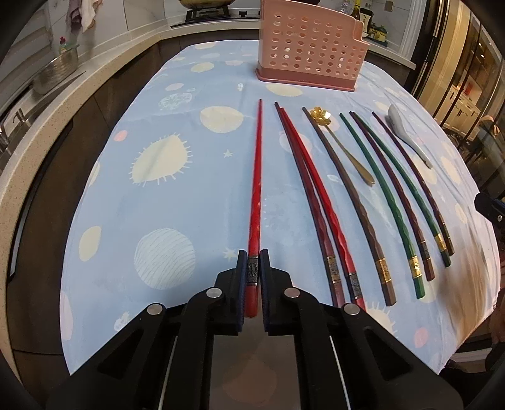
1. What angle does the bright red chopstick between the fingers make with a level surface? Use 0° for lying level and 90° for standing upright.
3 degrees.
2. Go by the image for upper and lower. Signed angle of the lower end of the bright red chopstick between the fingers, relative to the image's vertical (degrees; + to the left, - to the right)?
3
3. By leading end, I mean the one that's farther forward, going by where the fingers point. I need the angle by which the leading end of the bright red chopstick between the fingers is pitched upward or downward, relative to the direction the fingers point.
42 degrees up.
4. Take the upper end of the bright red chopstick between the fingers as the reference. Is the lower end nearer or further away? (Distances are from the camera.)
Nearer.
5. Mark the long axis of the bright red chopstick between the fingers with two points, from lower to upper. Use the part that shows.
(x=250, y=317) and (x=260, y=99)
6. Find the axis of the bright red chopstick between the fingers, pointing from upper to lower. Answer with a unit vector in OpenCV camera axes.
[-0.05, 0.84, -0.54]
